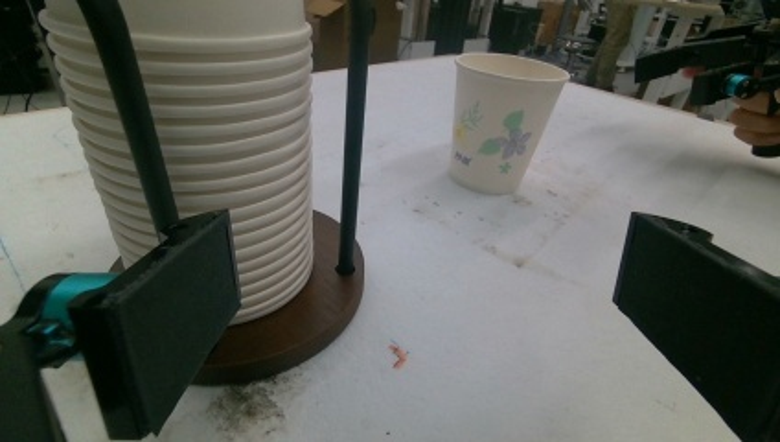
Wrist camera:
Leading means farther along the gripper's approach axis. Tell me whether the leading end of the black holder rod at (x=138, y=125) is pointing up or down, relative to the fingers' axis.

down

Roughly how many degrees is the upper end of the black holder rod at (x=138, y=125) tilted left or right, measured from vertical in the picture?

left by 16°

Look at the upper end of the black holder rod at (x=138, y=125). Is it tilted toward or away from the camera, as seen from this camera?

toward

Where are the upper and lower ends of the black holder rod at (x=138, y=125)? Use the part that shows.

(x=101, y=0) and (x=169, y=230)

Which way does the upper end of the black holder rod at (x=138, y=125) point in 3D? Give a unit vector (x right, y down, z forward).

x=0.06, y=-0.83, z=-0.55

